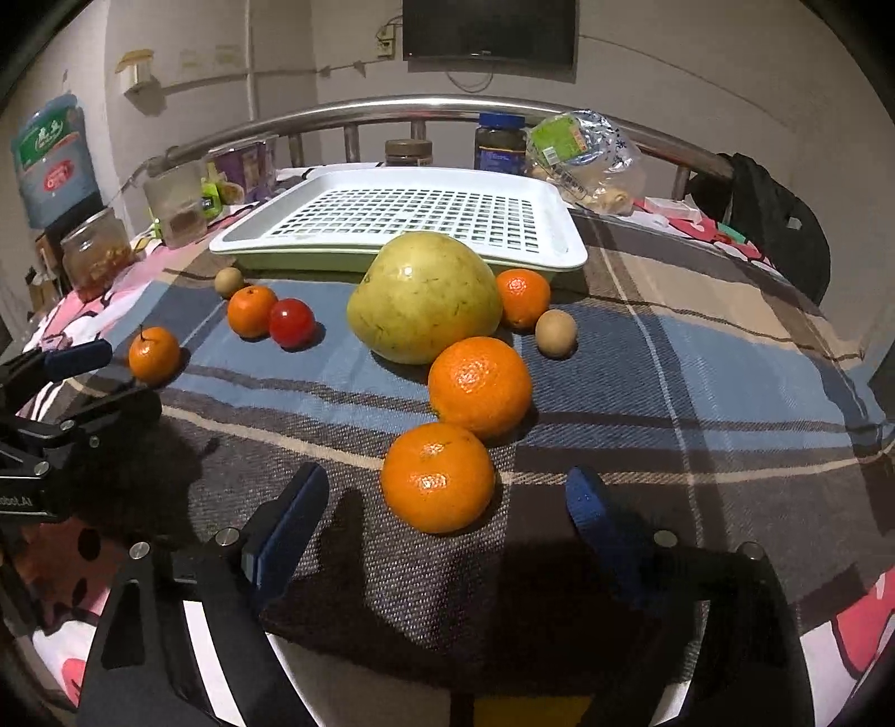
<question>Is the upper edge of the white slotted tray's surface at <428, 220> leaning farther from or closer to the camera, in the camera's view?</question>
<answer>farther</answer>
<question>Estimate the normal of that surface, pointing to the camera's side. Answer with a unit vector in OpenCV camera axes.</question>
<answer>[0.03, -0.71, -0.71]</answer>
